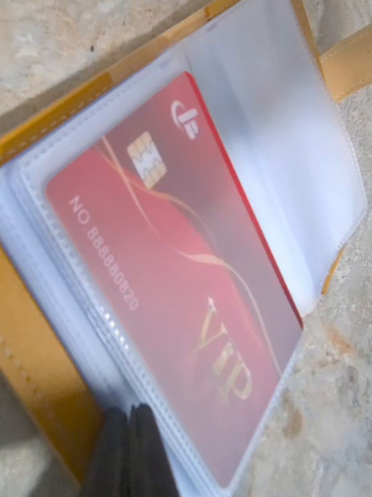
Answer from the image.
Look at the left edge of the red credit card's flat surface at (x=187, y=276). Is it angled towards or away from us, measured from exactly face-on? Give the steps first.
Normal (right, down, forward): (0.74, -0.01, -0.68)
Result: towards
